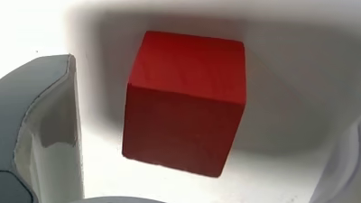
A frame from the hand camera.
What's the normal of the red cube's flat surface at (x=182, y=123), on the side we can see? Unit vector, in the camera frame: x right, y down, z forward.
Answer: (-0.11, 0.52, -0.85)
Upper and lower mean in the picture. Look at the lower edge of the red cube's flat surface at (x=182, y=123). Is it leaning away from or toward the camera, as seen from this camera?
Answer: away
